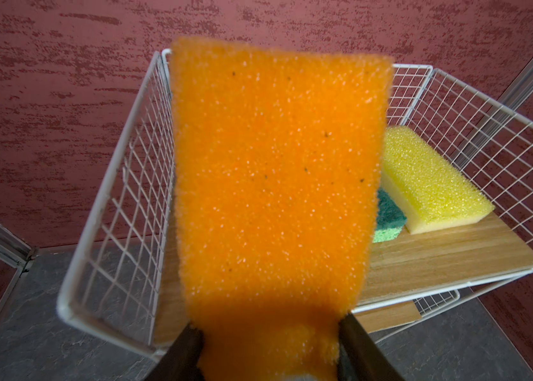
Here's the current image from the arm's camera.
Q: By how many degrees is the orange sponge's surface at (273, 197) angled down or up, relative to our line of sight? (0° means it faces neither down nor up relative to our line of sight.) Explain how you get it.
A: Normal (right, down, forward): (0.05, 0.18, -0.98)
Result: Down by 12°.
